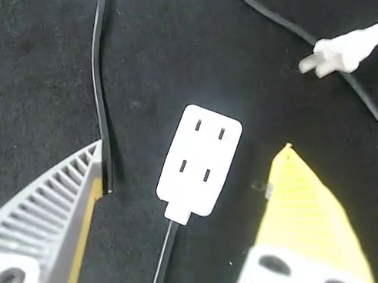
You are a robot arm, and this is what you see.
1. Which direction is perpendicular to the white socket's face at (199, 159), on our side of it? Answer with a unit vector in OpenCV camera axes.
x=0.06, y=-0.13, z=-0.99
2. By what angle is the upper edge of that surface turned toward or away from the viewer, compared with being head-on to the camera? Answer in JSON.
{"direction": "away", "degrees": 5}
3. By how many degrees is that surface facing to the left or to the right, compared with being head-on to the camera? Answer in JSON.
{"direction": "right", "degrees": 5}
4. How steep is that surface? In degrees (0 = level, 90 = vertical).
3 degrees
